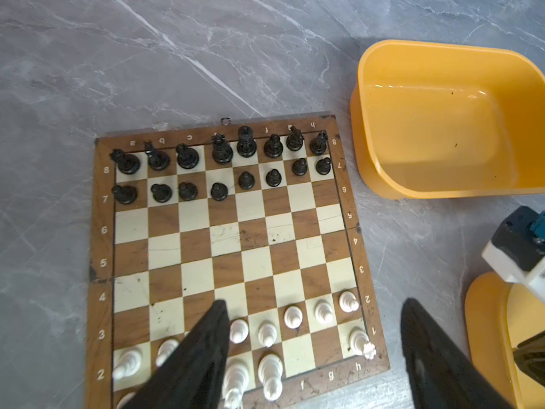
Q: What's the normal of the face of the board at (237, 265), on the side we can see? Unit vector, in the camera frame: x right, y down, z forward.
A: (0.04, -0.17, -0.98)
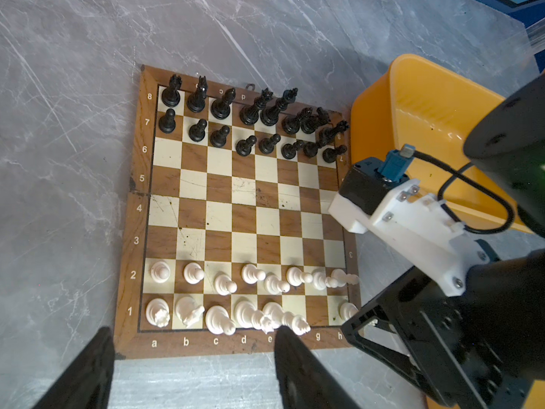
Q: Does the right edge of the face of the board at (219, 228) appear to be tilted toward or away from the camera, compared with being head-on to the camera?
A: away
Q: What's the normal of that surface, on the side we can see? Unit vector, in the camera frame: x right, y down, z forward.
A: (0.53, -0.20, -0.82)
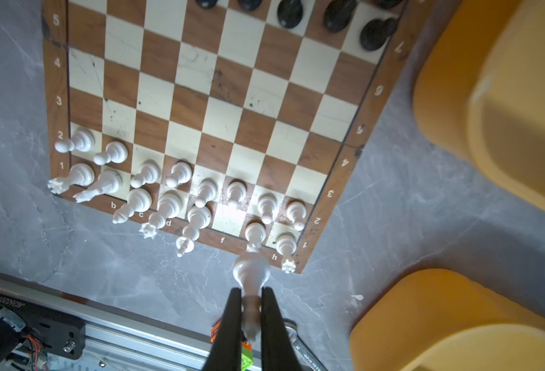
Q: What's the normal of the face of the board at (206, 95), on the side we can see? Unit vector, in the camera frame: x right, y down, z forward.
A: (0.02, 0.38, -0.93)
